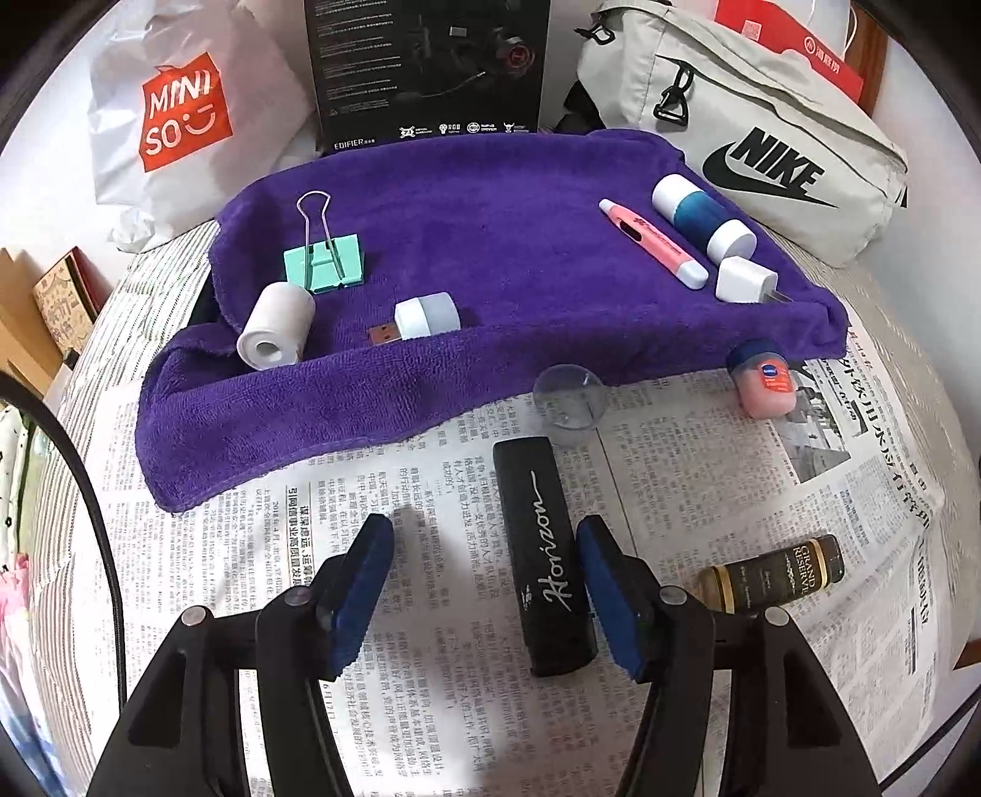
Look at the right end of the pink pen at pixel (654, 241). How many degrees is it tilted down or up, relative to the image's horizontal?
Down by 38 degrees.
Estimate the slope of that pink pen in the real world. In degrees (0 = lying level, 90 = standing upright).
1 degree.
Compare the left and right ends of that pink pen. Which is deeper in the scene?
The left end.
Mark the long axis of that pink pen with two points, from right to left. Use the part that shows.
(704, 284) and (600, 202)
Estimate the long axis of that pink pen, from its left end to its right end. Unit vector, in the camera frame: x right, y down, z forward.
[0.52, 0.73, -0.44]
